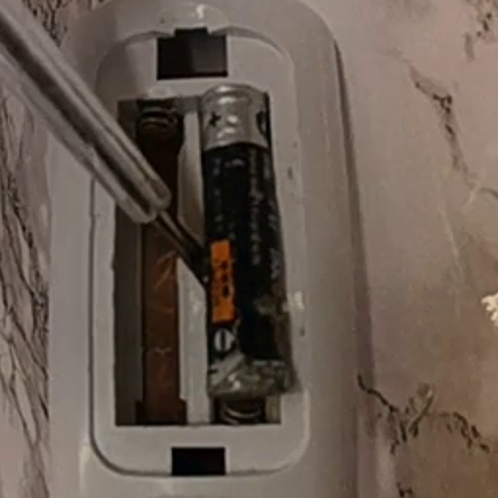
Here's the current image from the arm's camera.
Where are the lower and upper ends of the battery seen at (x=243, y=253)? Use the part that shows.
(x=255, y=423) and (x=230, y=84)
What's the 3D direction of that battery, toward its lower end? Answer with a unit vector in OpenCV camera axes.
(0.07, 0.96, -0.26)
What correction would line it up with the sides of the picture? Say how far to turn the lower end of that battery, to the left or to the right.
Turn it left by 4 degrees
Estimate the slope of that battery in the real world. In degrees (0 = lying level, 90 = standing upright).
8 degrees
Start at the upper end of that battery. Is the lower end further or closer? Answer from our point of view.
Closer
